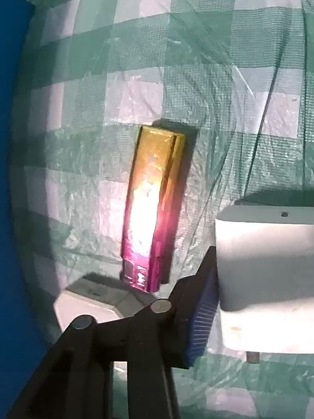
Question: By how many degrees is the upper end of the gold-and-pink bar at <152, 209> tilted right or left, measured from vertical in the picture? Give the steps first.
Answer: Ends: upper <167, 126>; lower <144, 291>
Result: Right by 8°

